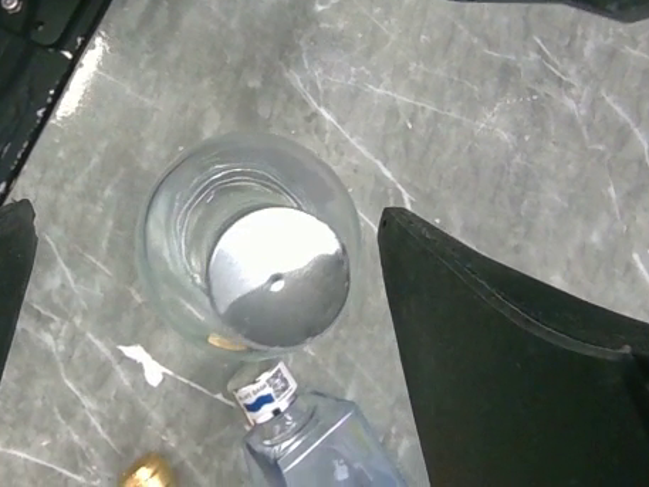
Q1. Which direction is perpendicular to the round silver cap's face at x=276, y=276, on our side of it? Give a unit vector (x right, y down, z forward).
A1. x=0.19, y=0.09, z=-0.98

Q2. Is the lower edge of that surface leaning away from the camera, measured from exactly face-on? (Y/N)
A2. Y

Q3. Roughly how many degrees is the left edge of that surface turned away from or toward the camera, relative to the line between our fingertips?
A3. 2° toward the camera

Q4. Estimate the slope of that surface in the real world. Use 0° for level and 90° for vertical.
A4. 1°

